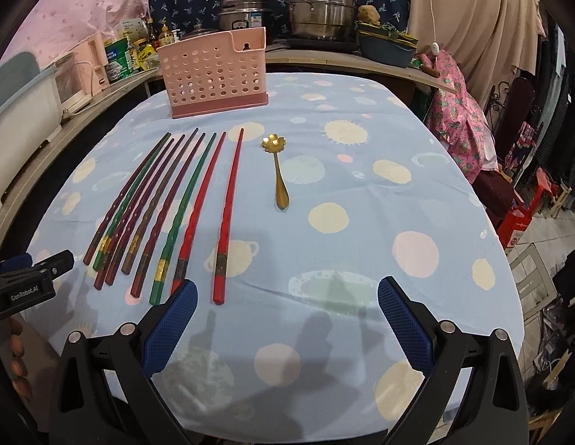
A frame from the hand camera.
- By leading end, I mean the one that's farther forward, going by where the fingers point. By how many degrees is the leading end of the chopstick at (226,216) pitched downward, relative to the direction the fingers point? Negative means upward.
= -36
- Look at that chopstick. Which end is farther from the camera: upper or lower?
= Upper.
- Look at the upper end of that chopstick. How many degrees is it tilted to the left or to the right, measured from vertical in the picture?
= 8° right.
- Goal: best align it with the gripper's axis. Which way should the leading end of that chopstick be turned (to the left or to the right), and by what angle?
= Turn it 5° right.
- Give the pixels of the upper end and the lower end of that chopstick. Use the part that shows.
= (242,128) and (218,304)
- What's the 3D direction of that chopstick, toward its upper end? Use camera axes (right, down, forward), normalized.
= [-0.07, -0.78, 0.62]
